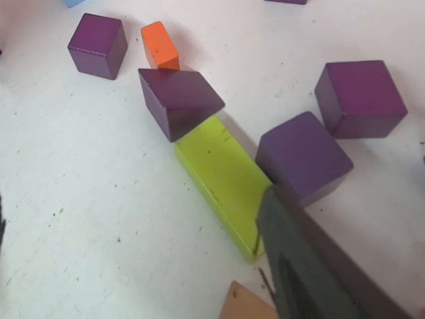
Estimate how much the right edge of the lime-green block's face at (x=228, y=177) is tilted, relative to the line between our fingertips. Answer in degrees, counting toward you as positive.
10
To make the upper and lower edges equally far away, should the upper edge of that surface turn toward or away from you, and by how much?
Turn it toward me by 16°.
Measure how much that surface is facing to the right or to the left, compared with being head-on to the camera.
To the right by 3°.
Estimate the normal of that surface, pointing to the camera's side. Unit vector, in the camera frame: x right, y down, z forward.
(0.02, -0.31, -0.95)
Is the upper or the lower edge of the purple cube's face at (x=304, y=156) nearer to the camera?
The lower edge.
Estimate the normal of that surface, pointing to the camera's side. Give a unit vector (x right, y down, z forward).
(0.04, -0.26, -0.96)
